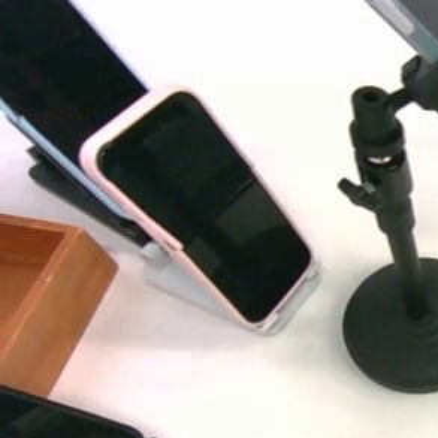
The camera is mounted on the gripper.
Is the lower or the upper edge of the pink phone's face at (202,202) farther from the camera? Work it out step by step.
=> Normal (right, down, forward): [0.61, 0.15, -0.78]
Result: lower
